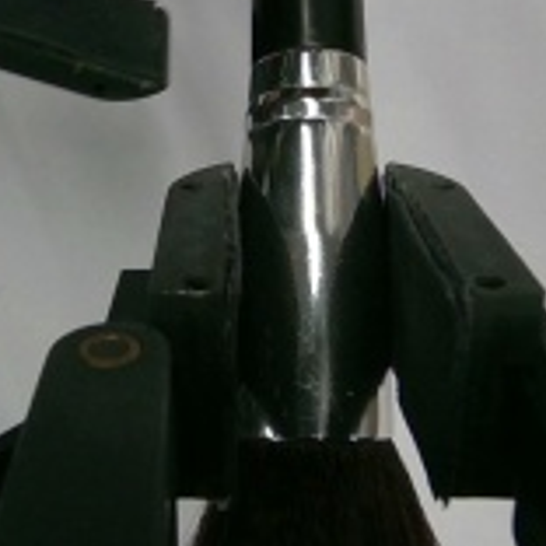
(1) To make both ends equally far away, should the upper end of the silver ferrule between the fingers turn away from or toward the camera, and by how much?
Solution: Turn it 10 degrees toward the camera
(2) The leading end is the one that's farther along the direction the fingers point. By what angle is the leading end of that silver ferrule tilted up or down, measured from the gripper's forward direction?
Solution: 58 degrees up
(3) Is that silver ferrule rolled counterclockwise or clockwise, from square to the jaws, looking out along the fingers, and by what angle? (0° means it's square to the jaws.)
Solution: 0 degrees
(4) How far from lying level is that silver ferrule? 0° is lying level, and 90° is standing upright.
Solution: 9 degrees
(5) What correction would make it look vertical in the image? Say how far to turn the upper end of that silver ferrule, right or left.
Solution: Turn it 1 degree right
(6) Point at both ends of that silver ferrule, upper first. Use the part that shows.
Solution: x=306, y=50 and x=312, y=440
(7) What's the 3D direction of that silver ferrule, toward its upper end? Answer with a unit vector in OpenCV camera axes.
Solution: x=0.00, y=-0.99, z=0.12
